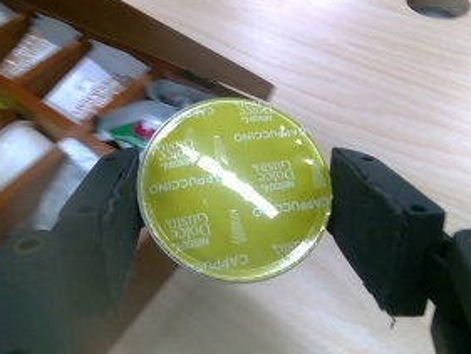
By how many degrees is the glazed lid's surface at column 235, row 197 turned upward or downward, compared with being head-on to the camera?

12° up

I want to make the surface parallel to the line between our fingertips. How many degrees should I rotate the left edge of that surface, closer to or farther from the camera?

turn it 3° closer to the camera

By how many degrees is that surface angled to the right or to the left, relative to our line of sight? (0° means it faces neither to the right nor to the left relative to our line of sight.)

3° right

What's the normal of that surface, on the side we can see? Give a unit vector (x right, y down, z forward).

x=0.04, y=-0.25, z=-0.97

